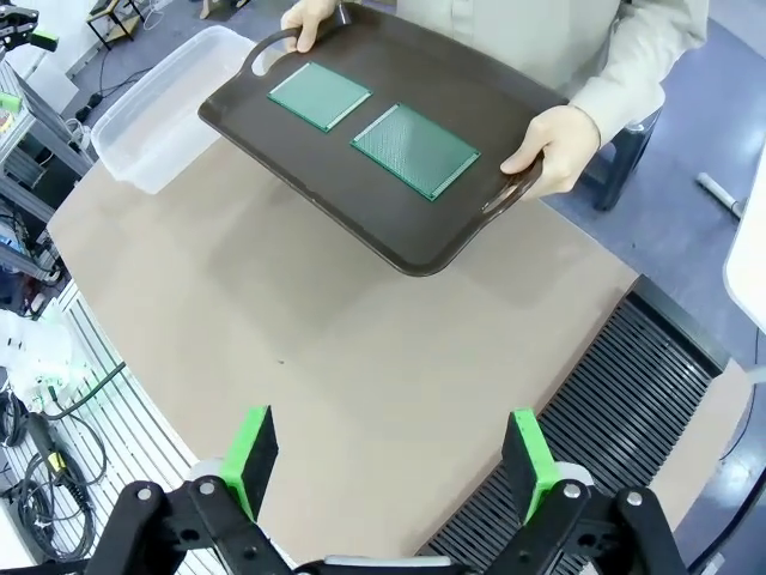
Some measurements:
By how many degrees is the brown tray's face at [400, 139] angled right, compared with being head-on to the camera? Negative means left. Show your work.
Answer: Normal (right, down, forward): [-0.10, -0.35, -0.93]
Result: -5
